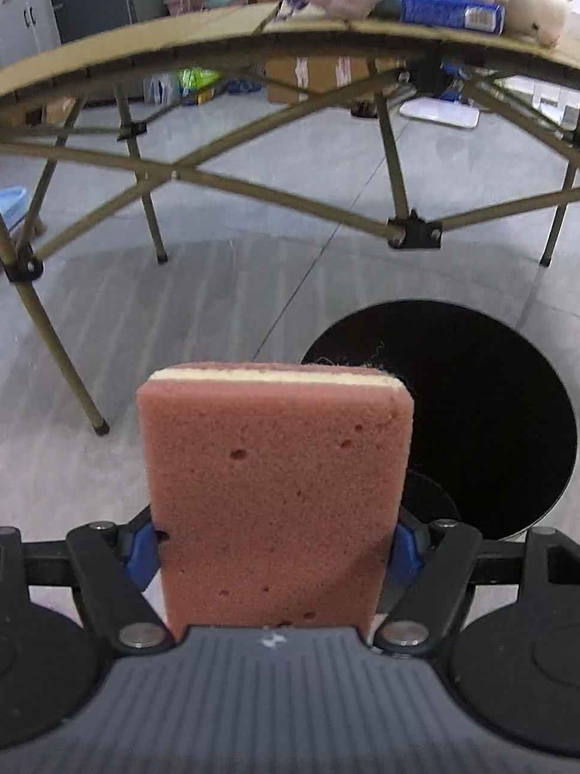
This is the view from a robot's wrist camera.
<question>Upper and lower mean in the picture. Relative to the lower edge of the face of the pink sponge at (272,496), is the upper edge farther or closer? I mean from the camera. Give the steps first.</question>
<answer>Normal (right, down, forward): (0.03, 0.29, -0.96)
Result: closer</answer>
